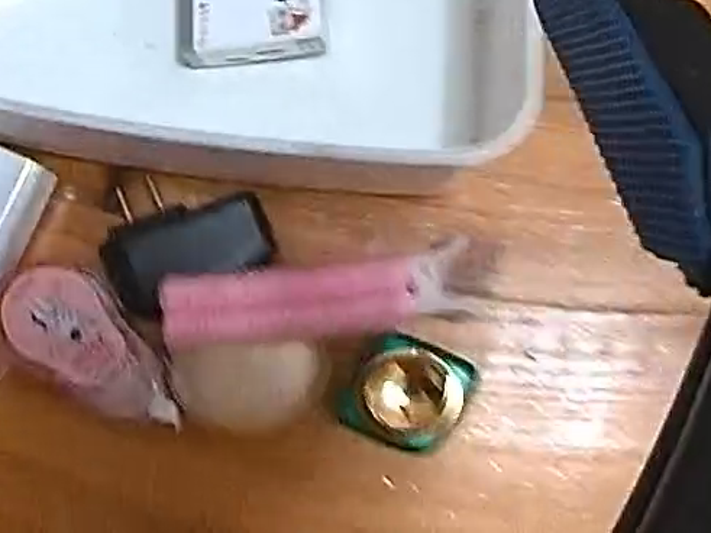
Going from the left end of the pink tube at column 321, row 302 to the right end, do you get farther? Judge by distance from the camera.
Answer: yes
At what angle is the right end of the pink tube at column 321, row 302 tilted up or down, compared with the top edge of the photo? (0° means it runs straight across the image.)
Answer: up by 8 deg
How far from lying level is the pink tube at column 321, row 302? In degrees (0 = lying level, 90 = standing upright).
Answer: 16 deg
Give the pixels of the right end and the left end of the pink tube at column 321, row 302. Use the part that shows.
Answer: column 480, row 274 and column 160, row 318
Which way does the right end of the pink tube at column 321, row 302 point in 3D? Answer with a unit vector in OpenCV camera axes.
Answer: (0.95, -0.14, 0.28)
